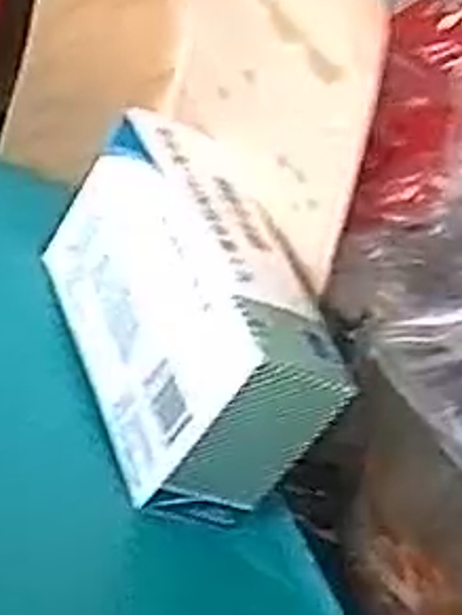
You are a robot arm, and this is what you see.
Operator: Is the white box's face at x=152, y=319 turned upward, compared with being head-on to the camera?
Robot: yes
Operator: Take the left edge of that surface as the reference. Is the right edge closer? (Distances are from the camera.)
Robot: yes
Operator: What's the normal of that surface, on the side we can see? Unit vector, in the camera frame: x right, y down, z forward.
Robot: (-0.76, -0.22, -0.62)
